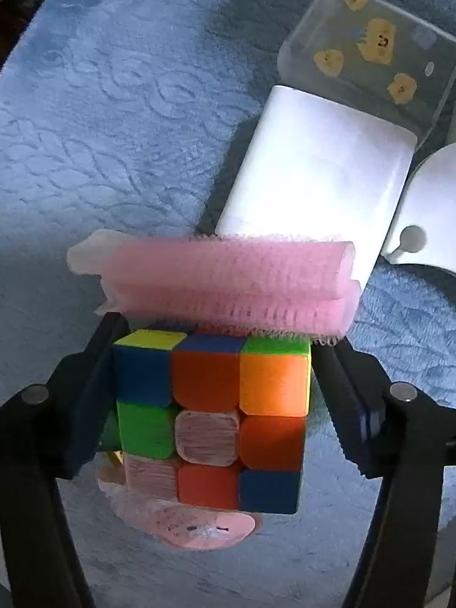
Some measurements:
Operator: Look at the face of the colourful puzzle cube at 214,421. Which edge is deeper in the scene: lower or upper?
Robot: The lower edge.
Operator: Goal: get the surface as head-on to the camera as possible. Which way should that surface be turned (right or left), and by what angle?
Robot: Turn it 17 degrees right.
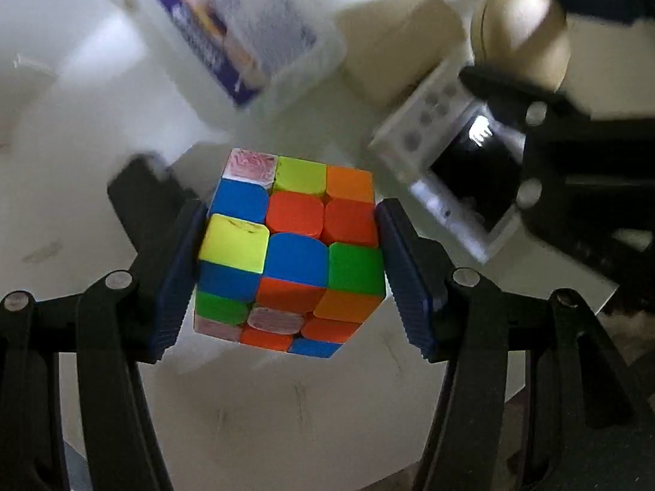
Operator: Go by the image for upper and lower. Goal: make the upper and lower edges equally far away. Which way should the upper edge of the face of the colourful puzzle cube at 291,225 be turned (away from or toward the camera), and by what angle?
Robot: Turn it 39 degrees toward the camera.
